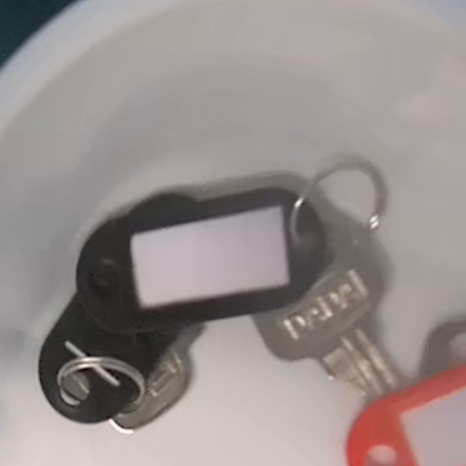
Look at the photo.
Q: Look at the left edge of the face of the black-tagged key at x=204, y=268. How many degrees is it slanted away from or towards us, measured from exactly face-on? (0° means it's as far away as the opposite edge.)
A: Towards by 2 deg.
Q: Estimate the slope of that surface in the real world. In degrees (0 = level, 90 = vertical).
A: 13 deg.
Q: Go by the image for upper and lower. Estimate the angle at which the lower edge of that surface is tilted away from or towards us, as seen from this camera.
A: Away by 5 deg.
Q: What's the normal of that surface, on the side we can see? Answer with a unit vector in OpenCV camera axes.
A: (0.06, 0.05, -1.00)
